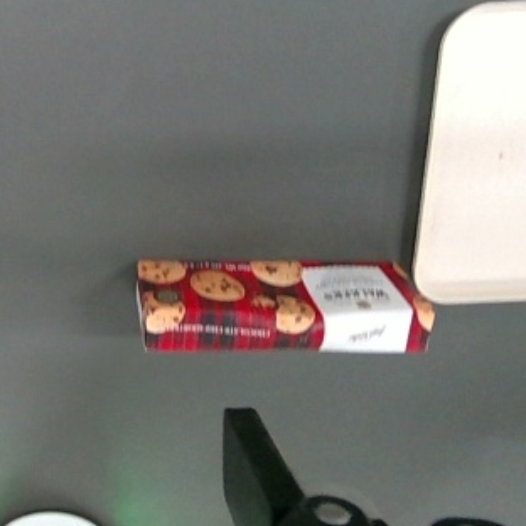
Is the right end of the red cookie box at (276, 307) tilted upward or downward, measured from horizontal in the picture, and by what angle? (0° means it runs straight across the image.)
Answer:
1 deg downward
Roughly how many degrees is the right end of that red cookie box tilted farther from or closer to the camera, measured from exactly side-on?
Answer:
17 deg farther from the camera
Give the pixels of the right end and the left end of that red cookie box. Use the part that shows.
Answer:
(433, 309) and (137, 304)
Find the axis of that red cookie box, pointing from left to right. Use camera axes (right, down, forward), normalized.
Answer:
[0.97, 0.01, 0.26]
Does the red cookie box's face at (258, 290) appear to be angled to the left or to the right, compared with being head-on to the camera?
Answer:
to the right
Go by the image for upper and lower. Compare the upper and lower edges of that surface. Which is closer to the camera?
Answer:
the lower edge
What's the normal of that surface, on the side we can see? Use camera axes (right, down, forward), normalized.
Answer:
[0.14, -0.85, -0.51]
